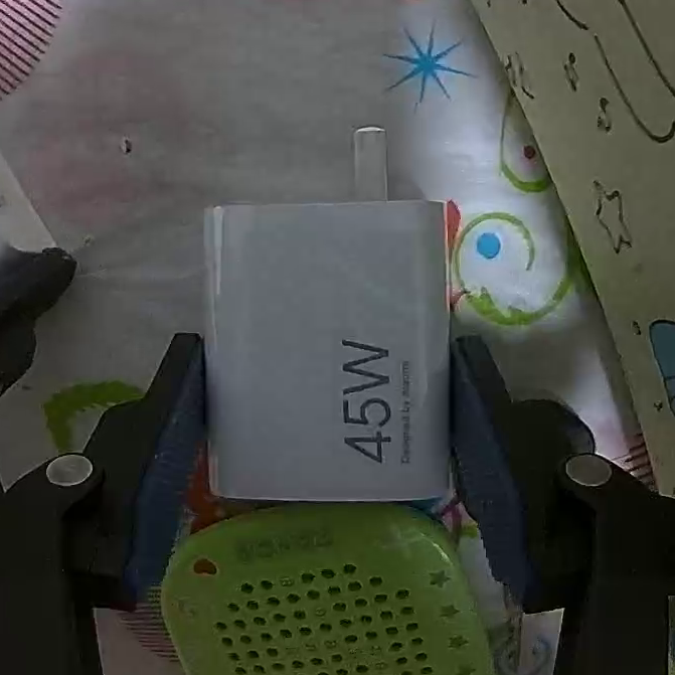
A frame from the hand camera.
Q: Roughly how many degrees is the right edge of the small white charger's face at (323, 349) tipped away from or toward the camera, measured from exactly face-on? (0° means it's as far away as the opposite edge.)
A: Toward by 4°.
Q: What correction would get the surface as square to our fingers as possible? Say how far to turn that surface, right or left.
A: Turn it right by 4°.
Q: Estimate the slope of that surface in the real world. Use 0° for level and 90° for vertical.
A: 4°.
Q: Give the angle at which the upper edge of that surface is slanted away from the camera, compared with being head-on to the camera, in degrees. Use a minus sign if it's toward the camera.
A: -2
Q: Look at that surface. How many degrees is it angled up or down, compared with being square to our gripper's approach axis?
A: Up by 27°.
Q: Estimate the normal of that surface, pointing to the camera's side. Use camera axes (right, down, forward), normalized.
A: x=-0.04, y=0.02, z=-1.00
